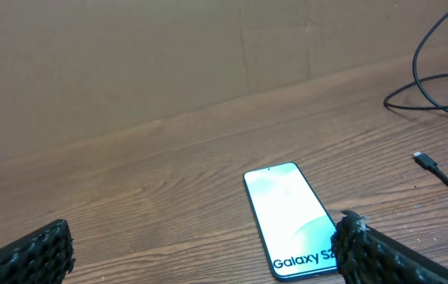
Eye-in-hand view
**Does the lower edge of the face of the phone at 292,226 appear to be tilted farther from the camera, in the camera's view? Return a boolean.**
False

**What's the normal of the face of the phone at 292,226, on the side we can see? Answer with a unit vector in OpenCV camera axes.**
x=-0.19, y=-0.83, z=-0.52

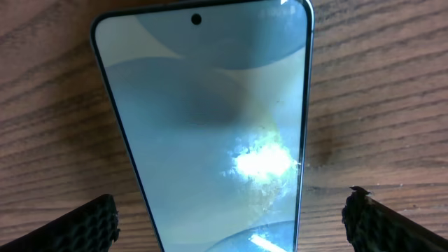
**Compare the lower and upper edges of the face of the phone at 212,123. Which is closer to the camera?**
Upper.

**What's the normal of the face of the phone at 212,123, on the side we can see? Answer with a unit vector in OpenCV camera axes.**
x=-0.03, y=0.45, z=-0.89

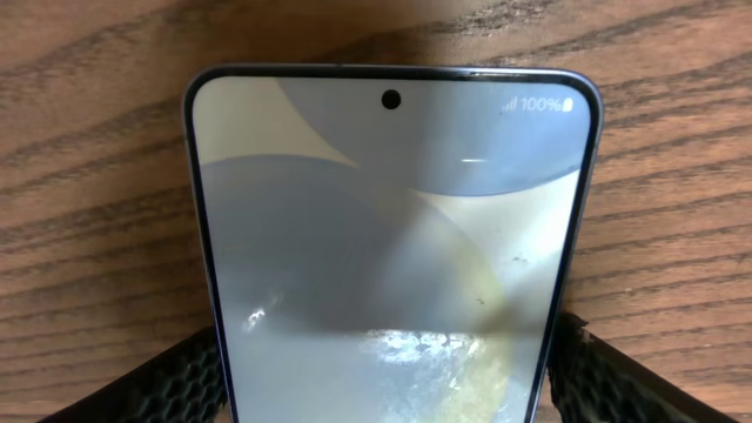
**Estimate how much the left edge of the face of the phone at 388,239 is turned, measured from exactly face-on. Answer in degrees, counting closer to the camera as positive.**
2

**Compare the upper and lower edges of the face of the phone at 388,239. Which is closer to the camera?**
Upper.

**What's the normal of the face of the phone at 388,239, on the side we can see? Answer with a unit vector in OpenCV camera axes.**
x=0.00, y=0.35, z=-0.94

